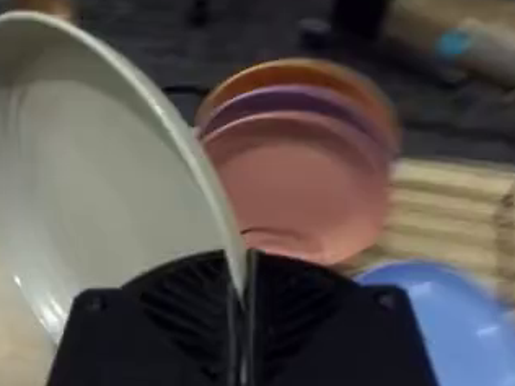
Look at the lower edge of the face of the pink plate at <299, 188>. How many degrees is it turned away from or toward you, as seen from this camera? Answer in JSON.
{"direction": "away", "degrees": 38}
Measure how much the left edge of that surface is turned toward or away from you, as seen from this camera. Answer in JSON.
{"direction": "away", "degrees": 6}
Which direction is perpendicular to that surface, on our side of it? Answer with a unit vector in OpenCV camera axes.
[-0.13, 0.62, -0.77]
